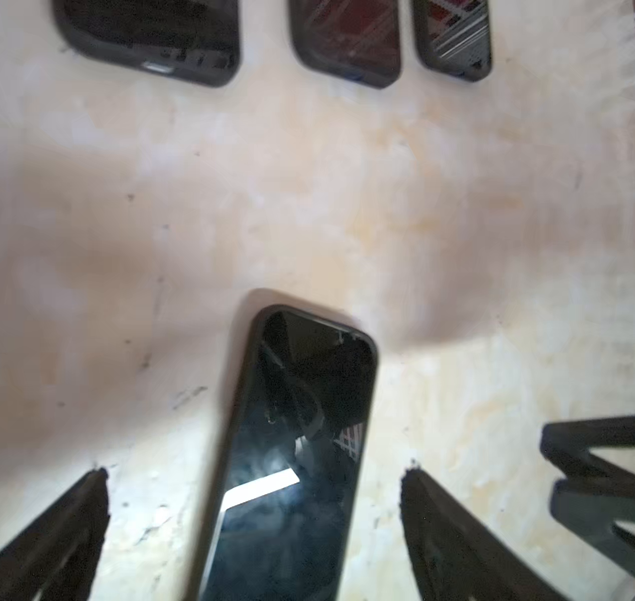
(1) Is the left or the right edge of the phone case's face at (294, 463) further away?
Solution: Right
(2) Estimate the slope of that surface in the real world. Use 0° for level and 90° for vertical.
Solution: 2 deg
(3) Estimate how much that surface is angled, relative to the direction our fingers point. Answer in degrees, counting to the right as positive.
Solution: 28
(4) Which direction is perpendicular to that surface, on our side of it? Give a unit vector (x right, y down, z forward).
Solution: (0.59, -0.02, -0.81)
